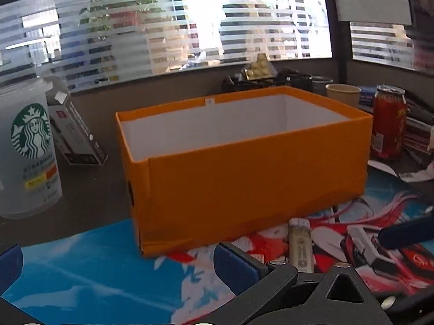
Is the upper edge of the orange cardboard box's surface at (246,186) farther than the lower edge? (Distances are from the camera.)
No

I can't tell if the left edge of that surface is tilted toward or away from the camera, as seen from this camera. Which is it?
Toward

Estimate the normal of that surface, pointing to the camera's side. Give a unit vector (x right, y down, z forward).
[0.35, 0.36, -0.86]

